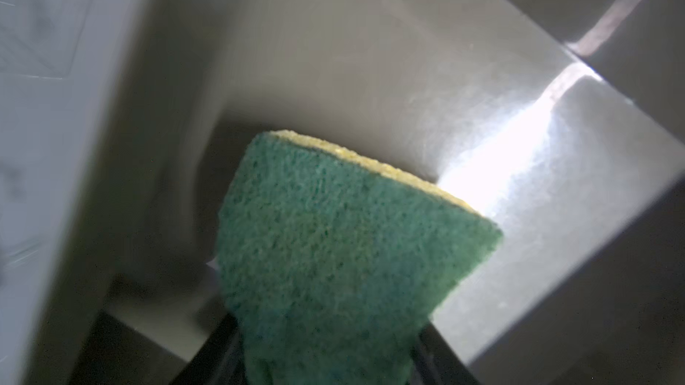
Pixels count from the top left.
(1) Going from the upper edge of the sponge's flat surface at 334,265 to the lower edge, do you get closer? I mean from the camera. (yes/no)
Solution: no
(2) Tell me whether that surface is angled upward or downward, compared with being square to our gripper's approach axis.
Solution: up
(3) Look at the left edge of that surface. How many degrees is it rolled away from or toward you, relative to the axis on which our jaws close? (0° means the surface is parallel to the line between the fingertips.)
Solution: 2 degrees away
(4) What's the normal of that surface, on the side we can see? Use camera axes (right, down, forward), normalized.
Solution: (0.02, 0.27, -0.96)
